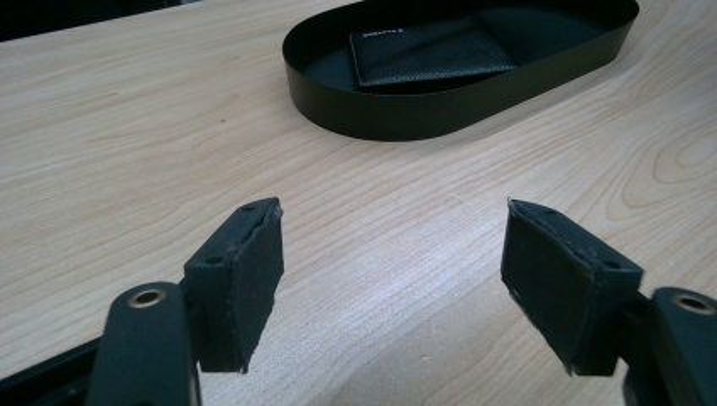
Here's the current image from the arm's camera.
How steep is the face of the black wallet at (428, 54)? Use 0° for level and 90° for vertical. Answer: 4°
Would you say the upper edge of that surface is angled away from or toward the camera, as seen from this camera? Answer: Away from the camera
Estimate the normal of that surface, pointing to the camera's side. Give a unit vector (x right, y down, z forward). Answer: [-0.10, -0.68, -0.72]
